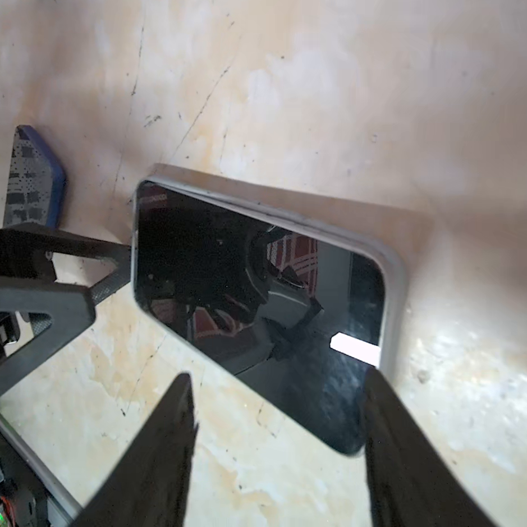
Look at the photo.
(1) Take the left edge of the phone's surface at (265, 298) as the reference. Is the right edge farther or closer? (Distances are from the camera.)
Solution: Closer
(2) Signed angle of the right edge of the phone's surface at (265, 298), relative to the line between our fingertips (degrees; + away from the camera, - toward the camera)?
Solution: -35
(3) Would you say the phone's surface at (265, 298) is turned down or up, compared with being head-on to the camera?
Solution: Down
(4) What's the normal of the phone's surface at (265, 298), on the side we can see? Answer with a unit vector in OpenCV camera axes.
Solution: (-0.59, 0.26, -0.77)
